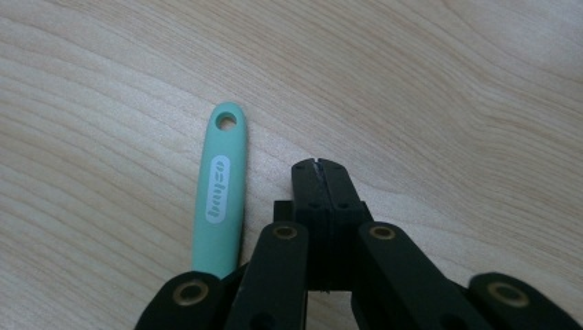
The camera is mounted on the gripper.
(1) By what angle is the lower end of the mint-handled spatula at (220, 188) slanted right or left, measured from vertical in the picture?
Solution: 6° left
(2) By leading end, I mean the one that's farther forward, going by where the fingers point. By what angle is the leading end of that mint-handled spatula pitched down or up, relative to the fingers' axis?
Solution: 59° up
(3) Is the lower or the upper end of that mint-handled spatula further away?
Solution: upper
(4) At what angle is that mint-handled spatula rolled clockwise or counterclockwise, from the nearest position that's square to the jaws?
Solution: 3° clockwise
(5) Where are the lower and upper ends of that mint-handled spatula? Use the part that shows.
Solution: (211, 278) and (230, 102)
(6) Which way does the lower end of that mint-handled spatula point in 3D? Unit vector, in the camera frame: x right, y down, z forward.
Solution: (-0.05, 0.97, -0.22)
